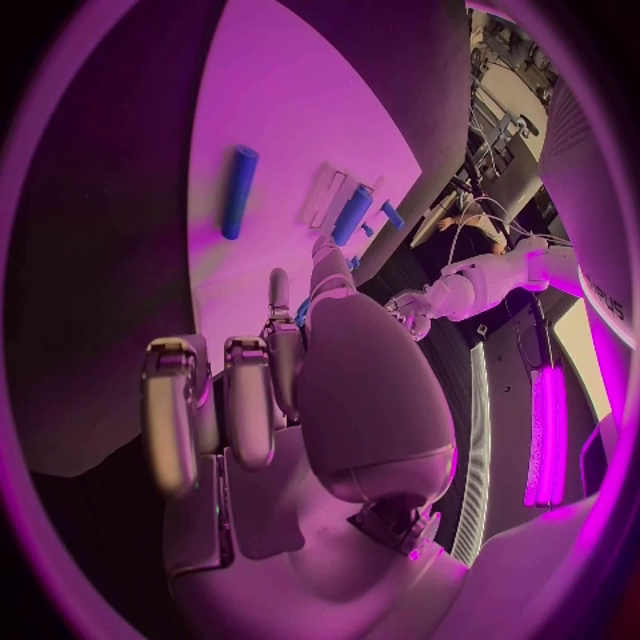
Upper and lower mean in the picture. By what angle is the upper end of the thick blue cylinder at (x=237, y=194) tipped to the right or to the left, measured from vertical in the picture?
right by 12 deg
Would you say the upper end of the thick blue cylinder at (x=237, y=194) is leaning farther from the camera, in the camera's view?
nope
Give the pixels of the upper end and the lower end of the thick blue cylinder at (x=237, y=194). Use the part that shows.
(x=248, y=148) and (x=229, y=239)
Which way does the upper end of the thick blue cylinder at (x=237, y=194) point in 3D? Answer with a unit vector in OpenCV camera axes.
x=0.48, y=-0.55, z=-0.69
